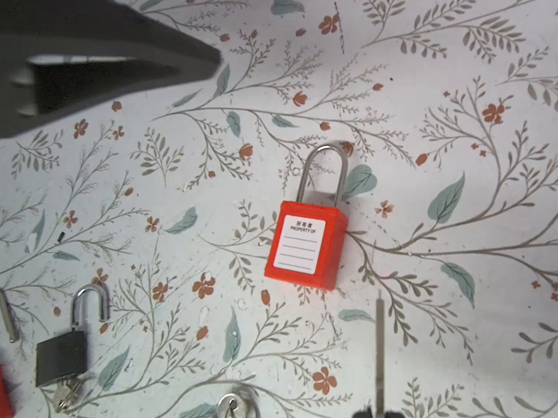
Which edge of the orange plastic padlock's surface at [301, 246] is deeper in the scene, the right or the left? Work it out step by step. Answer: Normal (right, down, forward): (-0.48, -0.31, -0.82)
Result: Left.
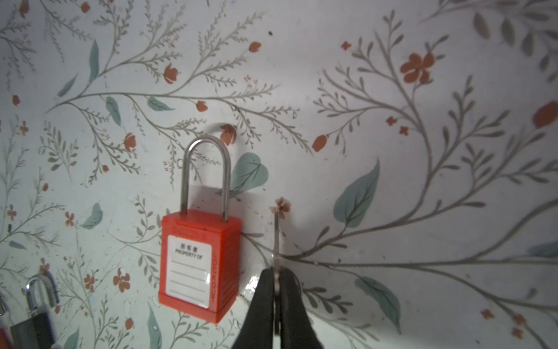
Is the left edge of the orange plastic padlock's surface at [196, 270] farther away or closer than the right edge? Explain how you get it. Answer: Normal (right, down, forward): (-0.28, 0.06, -0.96)
Result: Farther away.
